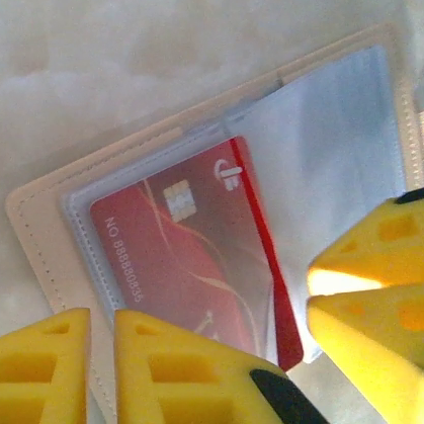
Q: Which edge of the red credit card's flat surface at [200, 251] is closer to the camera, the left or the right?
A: The left edge
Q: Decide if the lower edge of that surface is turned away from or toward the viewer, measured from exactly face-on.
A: Away from the viewer
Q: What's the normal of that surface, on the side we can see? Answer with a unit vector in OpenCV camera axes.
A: [0.48, 0.16, -0.86]
